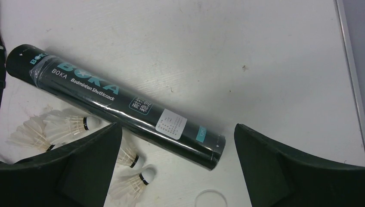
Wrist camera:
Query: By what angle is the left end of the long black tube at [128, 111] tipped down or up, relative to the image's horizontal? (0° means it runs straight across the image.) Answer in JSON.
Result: {"direction": "up", "degrees": 26}
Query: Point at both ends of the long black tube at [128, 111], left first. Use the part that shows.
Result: [9, 53] and [220, 155]
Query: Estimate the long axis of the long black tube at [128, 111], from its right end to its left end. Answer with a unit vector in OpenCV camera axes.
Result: [-0.90, -0.43, 0.00]
